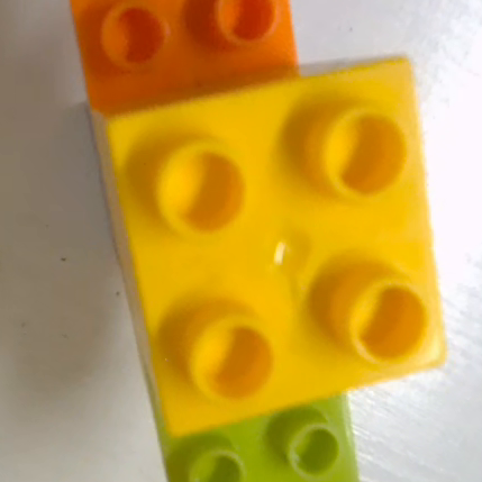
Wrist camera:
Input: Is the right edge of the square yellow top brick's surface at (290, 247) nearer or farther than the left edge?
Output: farther
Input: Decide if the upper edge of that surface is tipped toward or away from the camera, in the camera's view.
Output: toward
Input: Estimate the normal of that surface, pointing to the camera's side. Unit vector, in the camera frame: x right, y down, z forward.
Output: x=0.14, y=0.20, z=-0.97
